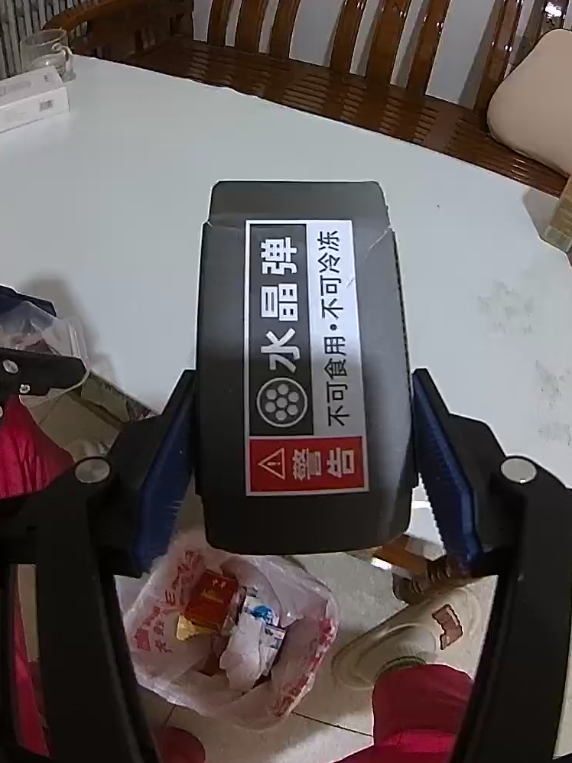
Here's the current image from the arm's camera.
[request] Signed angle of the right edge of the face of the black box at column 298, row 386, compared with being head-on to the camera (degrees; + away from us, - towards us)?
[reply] 4
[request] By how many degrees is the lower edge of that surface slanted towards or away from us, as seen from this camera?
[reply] 7 degrees towards.
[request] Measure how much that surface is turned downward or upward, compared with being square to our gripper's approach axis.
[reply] 36 degrees up.
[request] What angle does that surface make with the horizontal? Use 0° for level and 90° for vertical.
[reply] 23 degrees.
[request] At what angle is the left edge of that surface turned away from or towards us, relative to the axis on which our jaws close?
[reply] 5 degrees towards.
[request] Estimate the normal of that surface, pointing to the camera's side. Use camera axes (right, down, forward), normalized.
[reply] (0.04, -0.13, -0.99)
